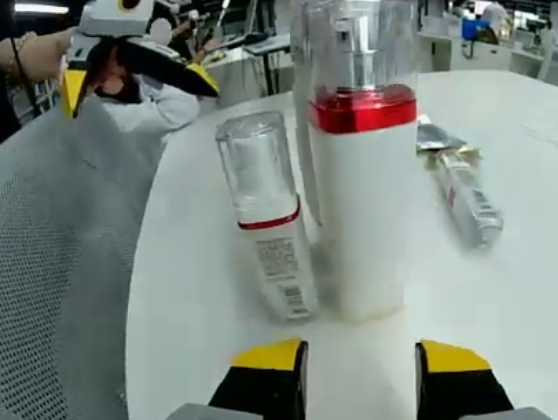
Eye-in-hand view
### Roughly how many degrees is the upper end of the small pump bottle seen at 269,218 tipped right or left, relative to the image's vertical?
Left by 14°

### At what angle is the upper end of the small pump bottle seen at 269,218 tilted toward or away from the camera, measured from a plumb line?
Away by 4°

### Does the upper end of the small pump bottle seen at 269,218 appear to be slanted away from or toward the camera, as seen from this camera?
Toward

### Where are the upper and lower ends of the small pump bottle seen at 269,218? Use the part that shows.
248,113 and 298,321

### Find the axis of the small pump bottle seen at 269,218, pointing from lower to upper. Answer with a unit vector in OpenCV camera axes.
[-0.18, -0.84, -0.51]

